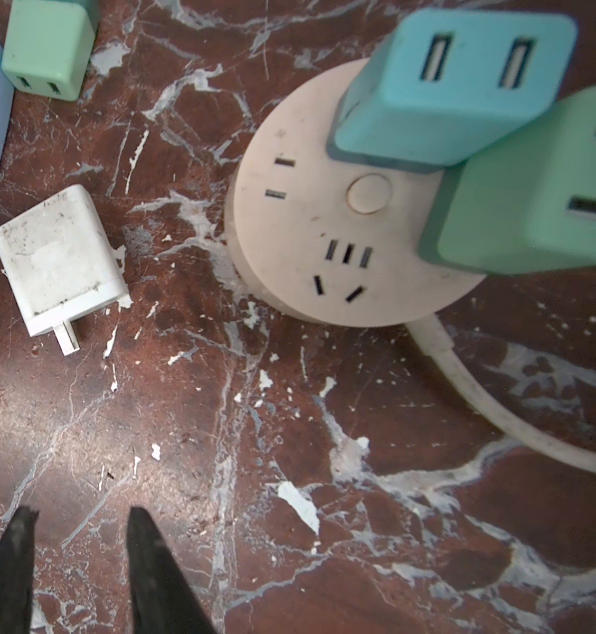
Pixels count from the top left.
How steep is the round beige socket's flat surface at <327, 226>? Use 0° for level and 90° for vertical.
0°

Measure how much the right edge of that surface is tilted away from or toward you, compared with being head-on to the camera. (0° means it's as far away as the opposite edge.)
away by 19°

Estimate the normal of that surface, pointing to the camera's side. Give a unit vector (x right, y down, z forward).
[0.28, 0.04, -0.96]

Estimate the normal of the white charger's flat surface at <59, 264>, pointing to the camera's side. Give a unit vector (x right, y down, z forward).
[0.28, 0.04, -0.96]

